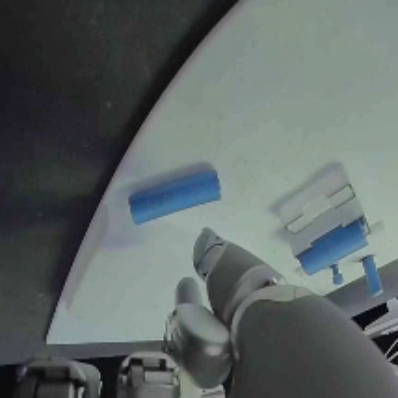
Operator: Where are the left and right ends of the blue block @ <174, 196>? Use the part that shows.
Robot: <130, 211> and <219, 184>
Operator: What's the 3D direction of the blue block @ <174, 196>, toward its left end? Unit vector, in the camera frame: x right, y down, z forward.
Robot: (-0.98, 0.20, -0.02)
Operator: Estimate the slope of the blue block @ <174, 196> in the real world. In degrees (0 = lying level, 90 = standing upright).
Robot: 1 deg.
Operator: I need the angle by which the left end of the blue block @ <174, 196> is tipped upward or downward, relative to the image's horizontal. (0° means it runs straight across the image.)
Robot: Down by 17 deg.
